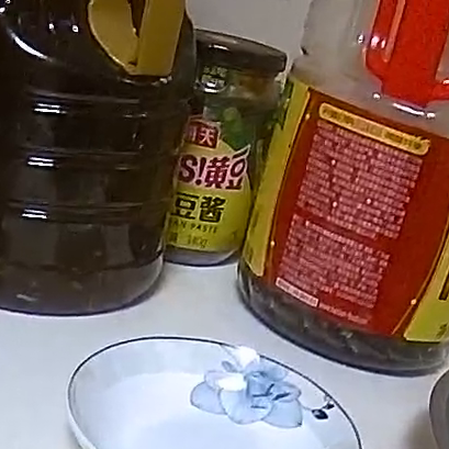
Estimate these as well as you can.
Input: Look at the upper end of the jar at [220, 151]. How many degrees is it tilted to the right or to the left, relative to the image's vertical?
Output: 12 deg to the right.
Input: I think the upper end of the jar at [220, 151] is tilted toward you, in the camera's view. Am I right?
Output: Yes.
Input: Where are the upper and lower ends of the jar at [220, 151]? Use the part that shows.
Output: [243, 37] and [196, 267]
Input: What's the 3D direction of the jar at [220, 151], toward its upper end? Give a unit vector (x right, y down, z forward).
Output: (0.21, -0.94, -0.25)
